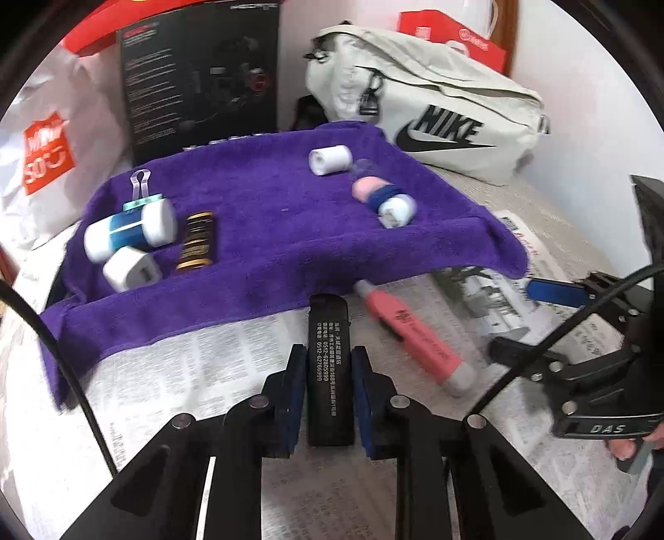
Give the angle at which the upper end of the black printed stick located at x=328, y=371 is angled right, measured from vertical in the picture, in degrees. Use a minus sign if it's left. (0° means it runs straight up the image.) 0
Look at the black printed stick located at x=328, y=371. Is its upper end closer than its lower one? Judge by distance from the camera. No.
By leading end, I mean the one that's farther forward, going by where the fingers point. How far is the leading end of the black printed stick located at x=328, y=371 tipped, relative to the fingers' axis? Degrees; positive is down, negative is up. -36
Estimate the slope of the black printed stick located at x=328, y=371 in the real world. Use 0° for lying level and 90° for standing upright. 1 degree.
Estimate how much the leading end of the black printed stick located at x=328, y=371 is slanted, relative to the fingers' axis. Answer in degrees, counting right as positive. 1
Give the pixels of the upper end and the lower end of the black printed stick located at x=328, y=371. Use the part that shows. x=329, y=294 and x=328, y=447
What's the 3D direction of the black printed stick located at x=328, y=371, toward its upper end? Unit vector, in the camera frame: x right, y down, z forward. x=0.00, y=-0.74, z=0.68
